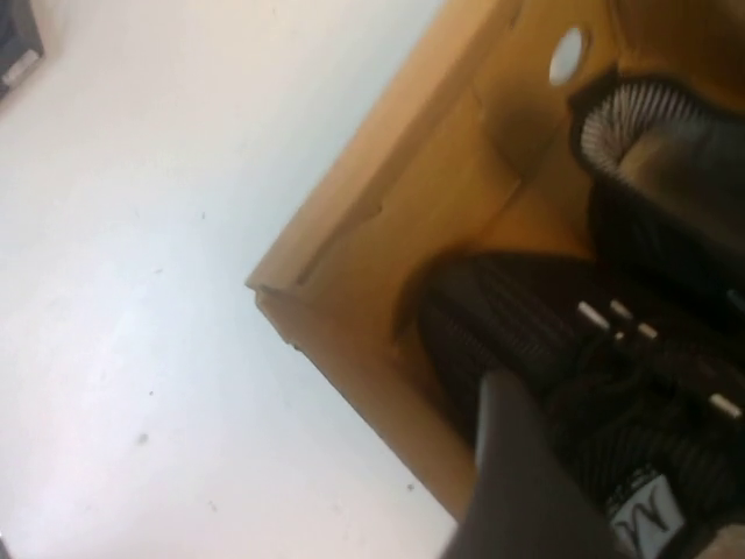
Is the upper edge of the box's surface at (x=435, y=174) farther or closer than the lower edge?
Closer
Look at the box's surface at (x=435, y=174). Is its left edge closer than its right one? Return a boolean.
True
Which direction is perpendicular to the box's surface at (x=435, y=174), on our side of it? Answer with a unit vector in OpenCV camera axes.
(0.60, 0.57, -0.57)
